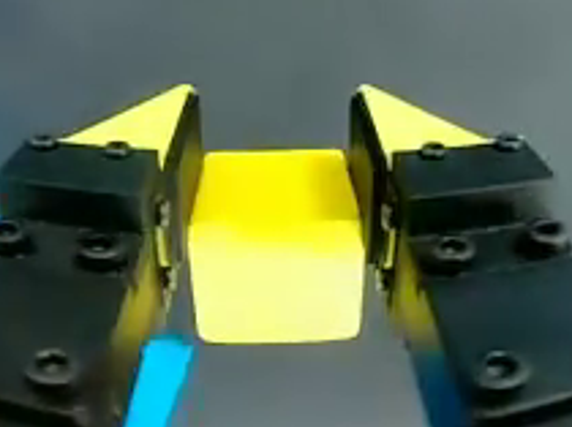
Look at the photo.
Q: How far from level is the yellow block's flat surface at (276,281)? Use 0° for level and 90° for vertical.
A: 6°
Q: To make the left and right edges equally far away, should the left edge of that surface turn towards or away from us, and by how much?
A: Turn it 1° towards us
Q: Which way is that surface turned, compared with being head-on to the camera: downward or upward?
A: Downward
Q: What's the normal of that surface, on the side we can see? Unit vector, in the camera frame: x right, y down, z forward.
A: [0.00, 0.51, -0.86]
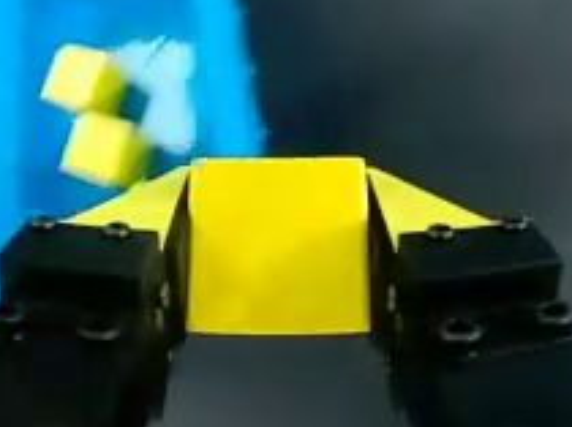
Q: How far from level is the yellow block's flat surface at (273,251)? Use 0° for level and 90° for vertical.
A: 13°
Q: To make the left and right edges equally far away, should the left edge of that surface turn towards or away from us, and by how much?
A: Turn it 2° towards us
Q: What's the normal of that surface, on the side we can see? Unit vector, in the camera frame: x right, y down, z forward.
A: [-0.02, -0.13, -0.99]
